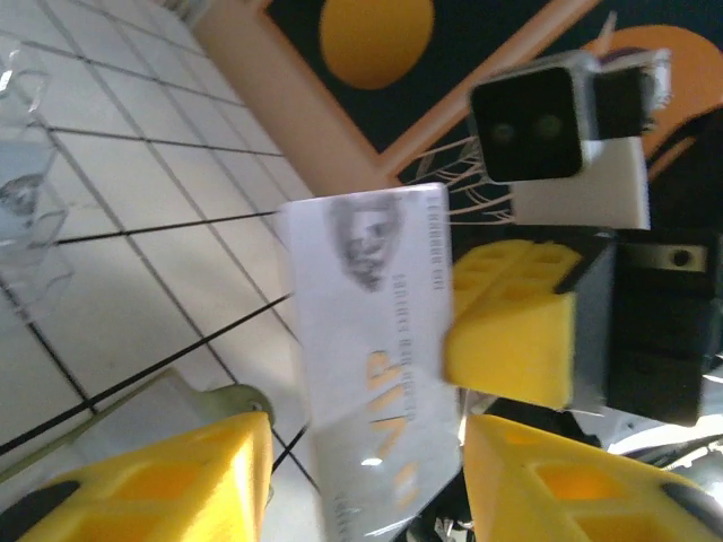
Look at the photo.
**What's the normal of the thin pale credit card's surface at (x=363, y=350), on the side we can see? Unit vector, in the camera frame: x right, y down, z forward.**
(0.54, 0.12, -0.84)

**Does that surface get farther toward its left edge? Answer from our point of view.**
nope

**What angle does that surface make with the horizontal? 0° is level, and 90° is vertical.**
52°

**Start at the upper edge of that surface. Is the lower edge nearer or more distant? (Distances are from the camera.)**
more distant

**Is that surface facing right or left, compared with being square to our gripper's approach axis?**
right

